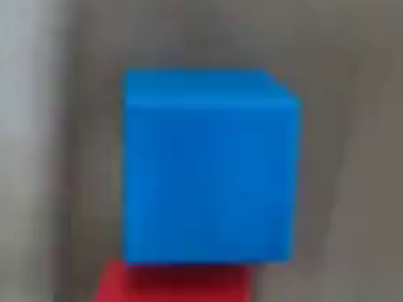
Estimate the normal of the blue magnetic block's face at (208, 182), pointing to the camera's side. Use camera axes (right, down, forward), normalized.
[0.08, 0.27, -0.96]
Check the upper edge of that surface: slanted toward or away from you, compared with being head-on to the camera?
Toward
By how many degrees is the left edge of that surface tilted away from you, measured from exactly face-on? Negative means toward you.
-5
